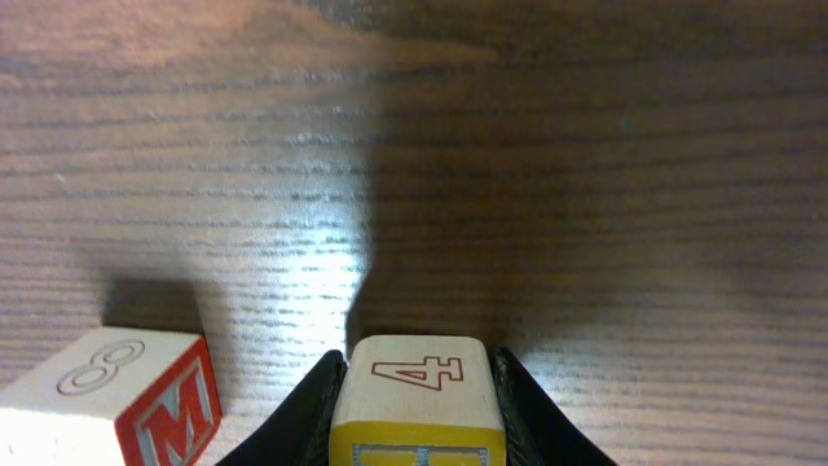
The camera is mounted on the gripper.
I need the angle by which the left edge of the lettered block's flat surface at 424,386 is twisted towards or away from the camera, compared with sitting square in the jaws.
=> 0°.
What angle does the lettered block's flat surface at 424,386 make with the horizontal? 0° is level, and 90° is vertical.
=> 87°.
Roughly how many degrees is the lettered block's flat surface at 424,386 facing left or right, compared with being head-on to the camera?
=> Right by 3°.
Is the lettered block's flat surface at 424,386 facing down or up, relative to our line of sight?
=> Up.
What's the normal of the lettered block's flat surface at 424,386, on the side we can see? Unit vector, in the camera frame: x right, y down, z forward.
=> [0.02, -0.95, -0.30]
